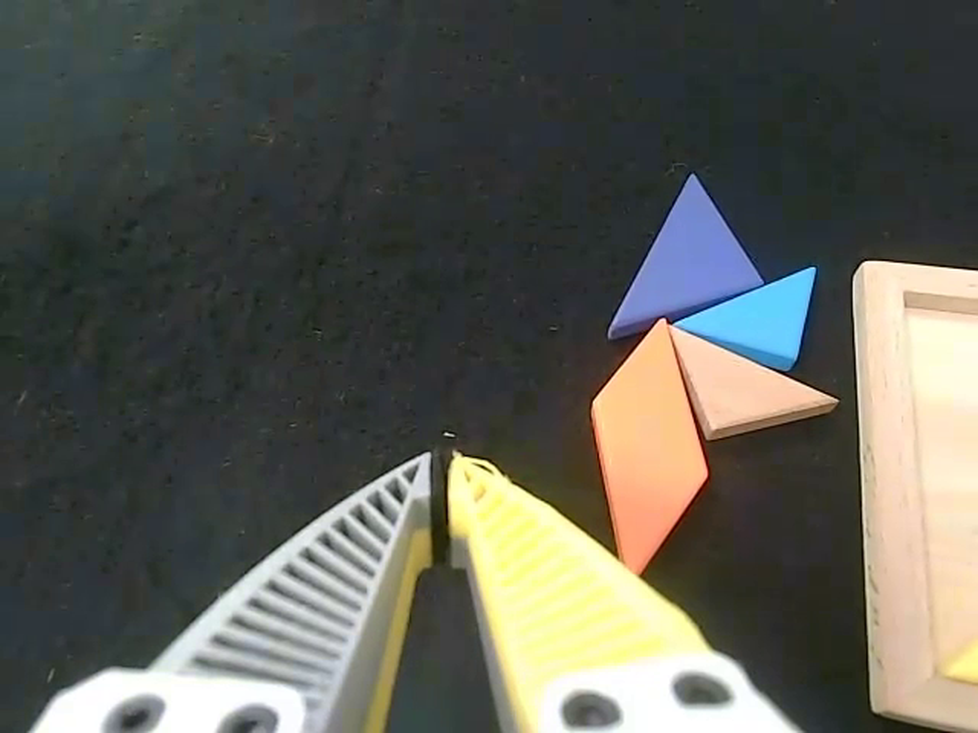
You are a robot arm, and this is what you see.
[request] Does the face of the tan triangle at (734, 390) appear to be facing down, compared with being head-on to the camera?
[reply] Nope
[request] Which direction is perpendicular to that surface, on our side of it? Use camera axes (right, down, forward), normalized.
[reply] (-0.03, -0.48, -0.88)
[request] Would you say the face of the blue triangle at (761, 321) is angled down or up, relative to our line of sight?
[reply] Up
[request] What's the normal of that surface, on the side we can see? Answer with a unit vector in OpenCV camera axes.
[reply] (-0.07, -0.49, -0.87)
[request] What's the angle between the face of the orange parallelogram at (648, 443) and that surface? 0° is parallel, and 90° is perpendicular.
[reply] 0°
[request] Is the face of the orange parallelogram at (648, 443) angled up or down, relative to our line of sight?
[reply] Up
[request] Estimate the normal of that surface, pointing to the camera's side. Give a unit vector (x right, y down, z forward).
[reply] (-0.07, -0.49, -0.87)
